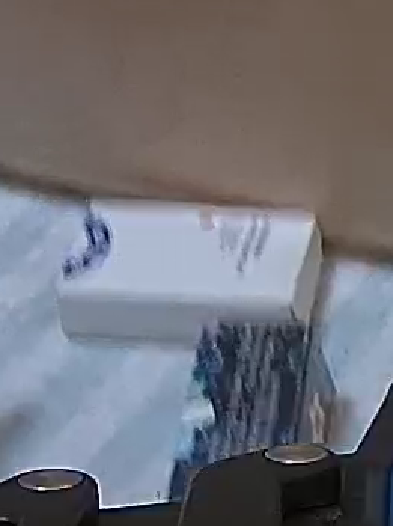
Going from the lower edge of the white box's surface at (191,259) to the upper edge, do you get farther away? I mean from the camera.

yep

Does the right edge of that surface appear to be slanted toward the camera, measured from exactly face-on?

yep

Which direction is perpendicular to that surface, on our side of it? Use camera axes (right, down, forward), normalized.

x=-0.21, y=-0.68, z=-0.70

